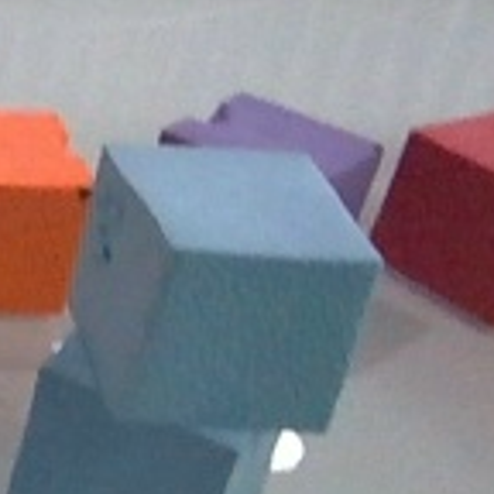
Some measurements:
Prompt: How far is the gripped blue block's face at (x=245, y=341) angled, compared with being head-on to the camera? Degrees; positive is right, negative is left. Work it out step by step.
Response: Normal (right, down, forward): x=0.25, y=0.53, z=-0.81
Result: 17

